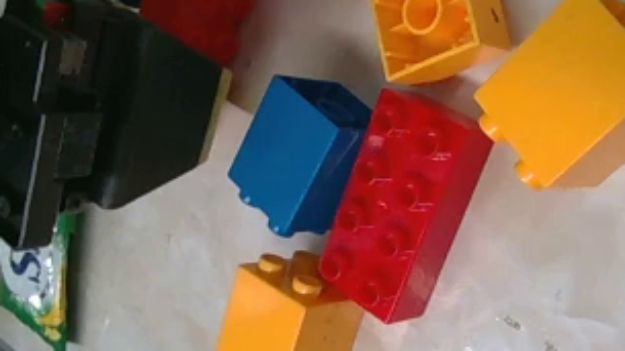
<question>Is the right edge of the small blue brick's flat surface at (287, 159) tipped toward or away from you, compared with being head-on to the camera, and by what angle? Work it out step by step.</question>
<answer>Normal (right, down, forward): [-0.66, 0.01, -0.75]
Result: Toward by 43°.</answer>
